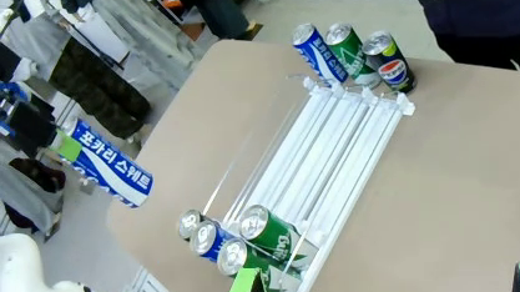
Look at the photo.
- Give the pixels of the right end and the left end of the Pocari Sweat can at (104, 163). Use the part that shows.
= (148, 195) and (61, 130)
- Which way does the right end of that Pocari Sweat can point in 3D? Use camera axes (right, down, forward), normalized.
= x=0.59, y=0.54, z=0.60
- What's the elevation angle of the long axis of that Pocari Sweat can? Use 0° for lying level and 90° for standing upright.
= 87°
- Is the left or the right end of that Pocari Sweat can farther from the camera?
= Right
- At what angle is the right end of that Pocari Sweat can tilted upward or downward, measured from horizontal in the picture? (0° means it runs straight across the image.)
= 37° down
